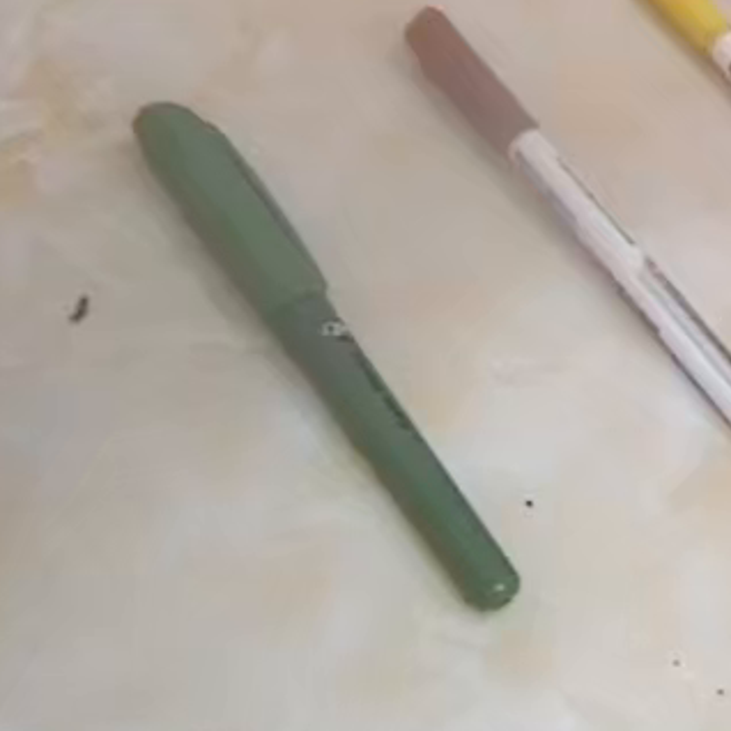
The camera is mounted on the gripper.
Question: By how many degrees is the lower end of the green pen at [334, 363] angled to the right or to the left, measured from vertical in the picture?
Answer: right by 35 degrees

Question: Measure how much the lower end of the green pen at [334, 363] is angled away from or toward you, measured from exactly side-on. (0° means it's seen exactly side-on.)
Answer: toward by 24 degrees

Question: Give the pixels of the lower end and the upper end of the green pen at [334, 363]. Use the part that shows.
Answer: [502, 605] and [155, 102]

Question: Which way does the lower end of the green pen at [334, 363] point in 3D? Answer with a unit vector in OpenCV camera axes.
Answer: [0.50, 0.77, -0.39]

